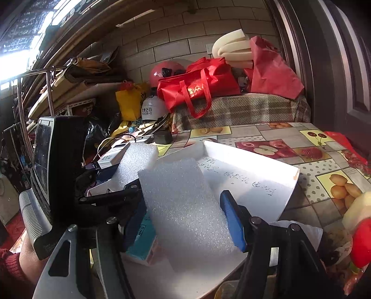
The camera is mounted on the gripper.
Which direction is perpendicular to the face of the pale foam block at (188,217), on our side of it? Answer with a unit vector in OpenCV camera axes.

(-0.04, -0.68, -0.73)

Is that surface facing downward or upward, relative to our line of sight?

Up.

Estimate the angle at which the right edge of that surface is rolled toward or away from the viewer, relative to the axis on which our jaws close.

3 deg toward.

